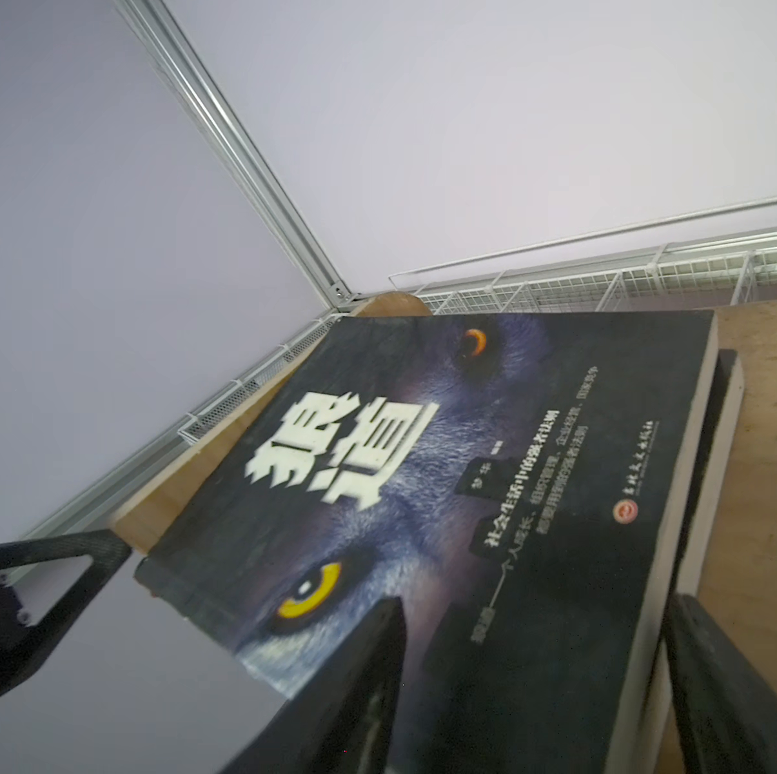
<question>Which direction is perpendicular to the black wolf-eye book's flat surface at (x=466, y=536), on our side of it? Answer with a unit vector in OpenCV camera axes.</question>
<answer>(-0.57, -0.64, -0.51)</answer>
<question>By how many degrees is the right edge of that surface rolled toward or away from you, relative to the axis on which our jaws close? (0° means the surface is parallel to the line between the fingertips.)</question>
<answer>toward me by 23 deg</answer>
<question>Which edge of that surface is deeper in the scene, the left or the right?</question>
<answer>the left edge</answer>
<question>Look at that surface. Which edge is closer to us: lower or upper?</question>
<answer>the lower edge</answer>
